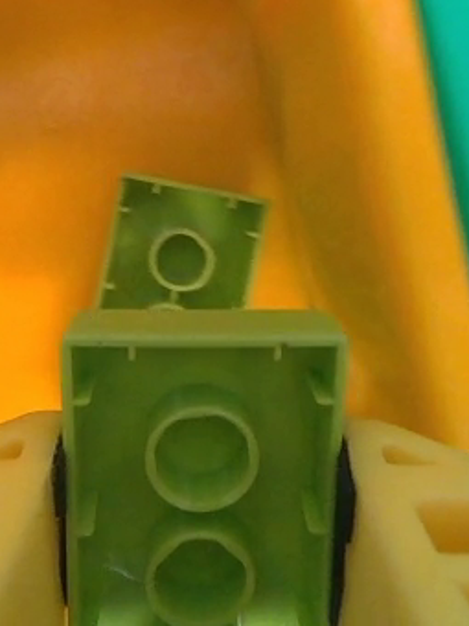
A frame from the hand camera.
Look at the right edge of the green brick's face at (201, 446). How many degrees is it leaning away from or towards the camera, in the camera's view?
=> away from the camera by 5°
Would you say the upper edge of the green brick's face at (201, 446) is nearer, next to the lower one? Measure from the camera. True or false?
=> true
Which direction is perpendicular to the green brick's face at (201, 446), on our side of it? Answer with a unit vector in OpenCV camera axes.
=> (0.12, 0.18, -0.98)
